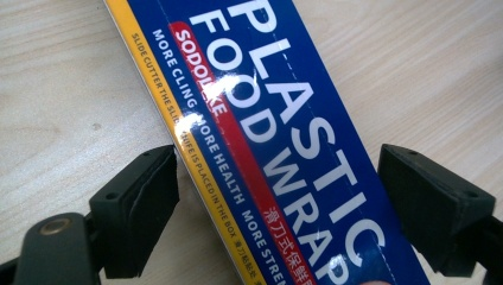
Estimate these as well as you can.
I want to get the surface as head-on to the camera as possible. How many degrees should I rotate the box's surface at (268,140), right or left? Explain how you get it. Normal (right, down, forward): (0.23, -0.11, -0.97)
Result: turn it 17° left
